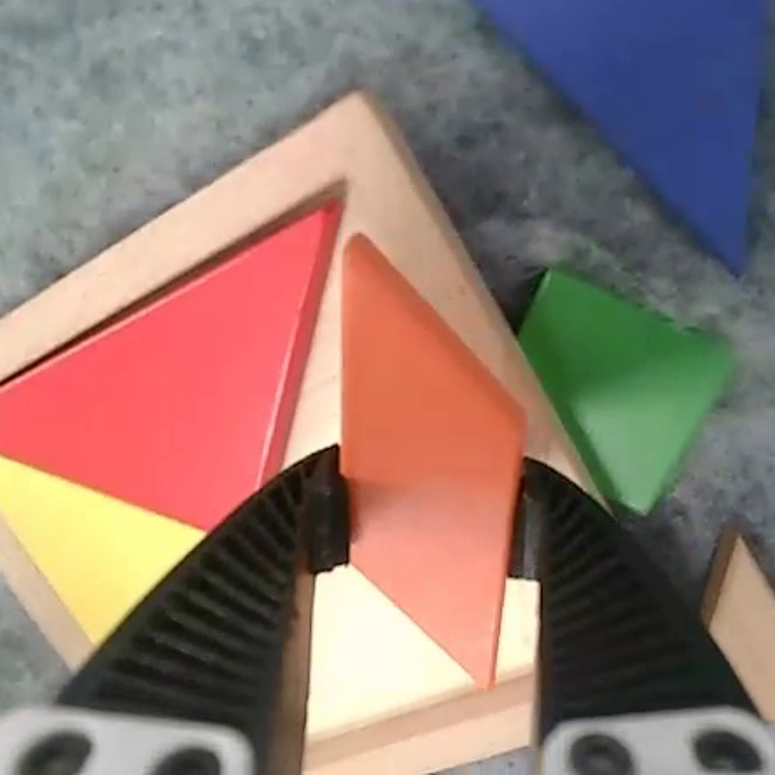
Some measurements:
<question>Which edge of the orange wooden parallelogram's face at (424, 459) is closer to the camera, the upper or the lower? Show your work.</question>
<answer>Normal (right, down, forward): x=-0.38, y=0.53, z=-0.76
Result: the upper edge</answer>
